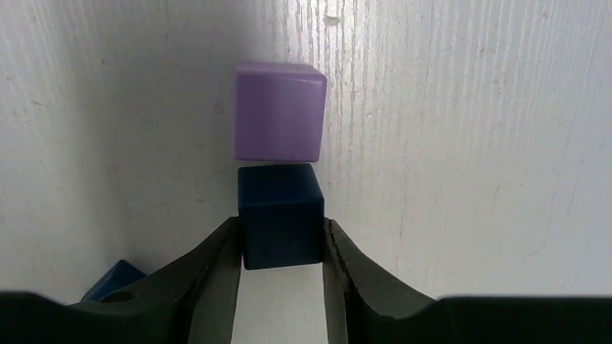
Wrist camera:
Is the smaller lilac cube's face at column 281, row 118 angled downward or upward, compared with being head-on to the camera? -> Downward.
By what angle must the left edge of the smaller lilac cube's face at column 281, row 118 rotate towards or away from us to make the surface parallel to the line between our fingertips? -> Turn it away from us by 8°.
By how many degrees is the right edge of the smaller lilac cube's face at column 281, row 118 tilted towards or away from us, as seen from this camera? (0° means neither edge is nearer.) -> Away from us by 6°.
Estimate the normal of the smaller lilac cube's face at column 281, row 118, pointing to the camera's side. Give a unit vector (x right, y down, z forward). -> x=0.15, y=0.36, z=-0.92
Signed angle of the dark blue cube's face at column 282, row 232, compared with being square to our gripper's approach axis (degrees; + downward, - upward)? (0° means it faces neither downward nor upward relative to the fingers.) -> -26
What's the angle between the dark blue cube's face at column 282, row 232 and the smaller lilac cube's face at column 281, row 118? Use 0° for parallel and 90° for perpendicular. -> 2°.
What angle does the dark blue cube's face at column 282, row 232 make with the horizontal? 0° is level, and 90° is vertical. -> 3°.
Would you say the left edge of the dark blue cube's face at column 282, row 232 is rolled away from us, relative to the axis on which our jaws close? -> No.
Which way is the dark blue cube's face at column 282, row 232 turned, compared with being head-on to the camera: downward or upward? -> Downward.
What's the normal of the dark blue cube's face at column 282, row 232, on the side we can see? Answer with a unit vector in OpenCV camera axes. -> x=0.16, y=0.39, z=-0.91
